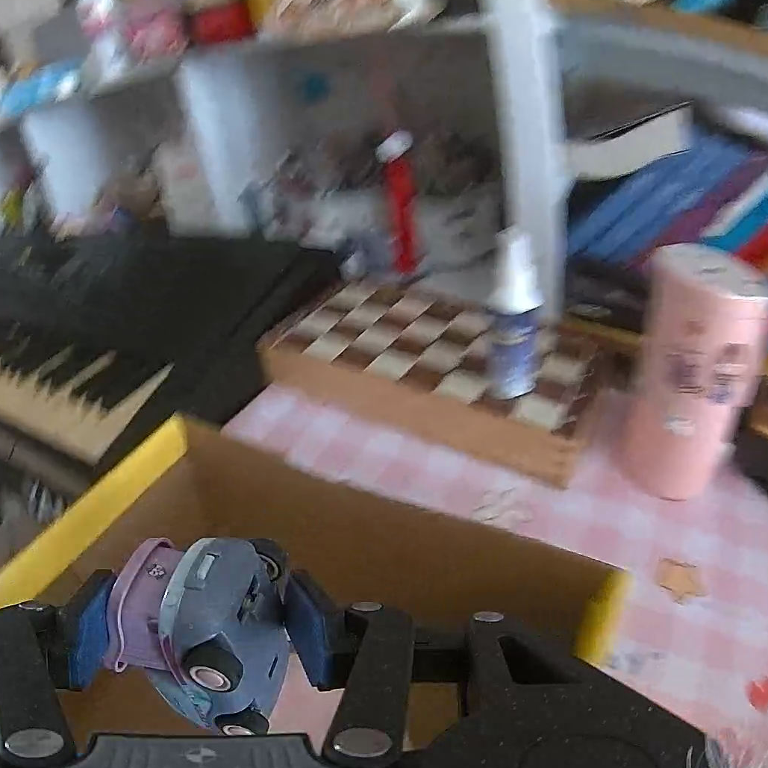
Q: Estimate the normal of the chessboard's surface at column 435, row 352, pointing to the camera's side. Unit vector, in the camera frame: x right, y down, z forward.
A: (-0.05, -0.81, -0.59)
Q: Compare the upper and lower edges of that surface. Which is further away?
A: the upper edge
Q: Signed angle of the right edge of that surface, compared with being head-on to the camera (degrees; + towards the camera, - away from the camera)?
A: 0
